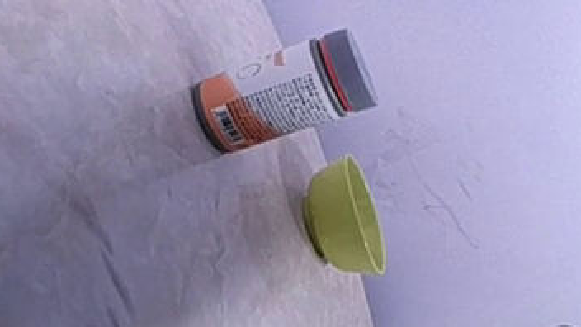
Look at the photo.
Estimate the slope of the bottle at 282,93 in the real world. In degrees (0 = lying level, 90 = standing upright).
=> 89°
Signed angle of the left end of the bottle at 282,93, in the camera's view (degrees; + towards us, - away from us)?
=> -13
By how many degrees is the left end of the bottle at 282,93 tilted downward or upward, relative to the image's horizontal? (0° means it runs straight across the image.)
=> 21° down
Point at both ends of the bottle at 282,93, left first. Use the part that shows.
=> 201,127 and 365,63
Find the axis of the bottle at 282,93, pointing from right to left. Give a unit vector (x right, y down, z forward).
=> x=-0.91, y=0.33, z=0.26
